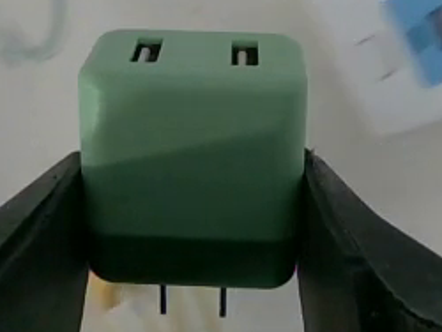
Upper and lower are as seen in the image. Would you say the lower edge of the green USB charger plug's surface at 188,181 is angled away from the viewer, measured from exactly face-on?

yes

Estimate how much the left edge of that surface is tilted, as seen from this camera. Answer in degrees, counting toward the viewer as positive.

-4

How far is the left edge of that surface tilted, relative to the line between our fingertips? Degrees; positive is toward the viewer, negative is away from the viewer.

-1

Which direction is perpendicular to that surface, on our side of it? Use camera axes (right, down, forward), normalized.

(-0.02, 0.42, -0.91)

